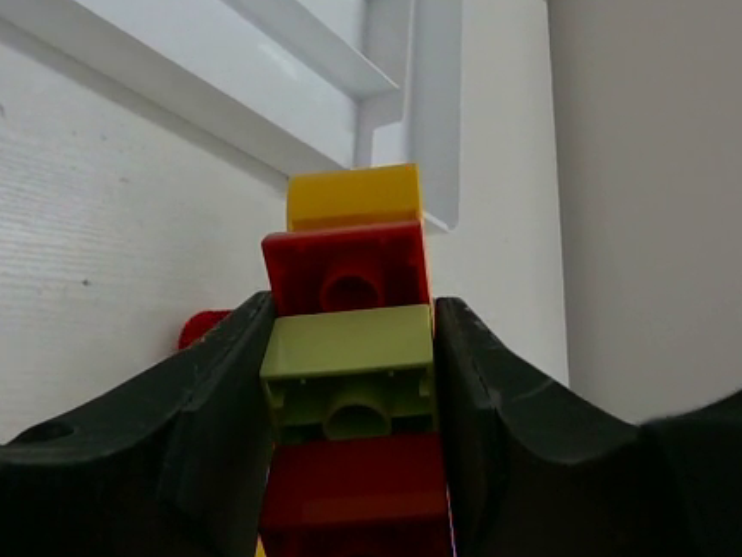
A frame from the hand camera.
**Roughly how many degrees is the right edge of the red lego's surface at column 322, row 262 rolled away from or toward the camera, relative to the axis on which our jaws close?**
Toward by 2 degrees.

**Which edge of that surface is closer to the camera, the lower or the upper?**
Upper.

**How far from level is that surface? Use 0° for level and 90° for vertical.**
65 degrees.

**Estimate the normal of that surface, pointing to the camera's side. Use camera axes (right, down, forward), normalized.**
x=-0.07, y=0.37, z=-0.93

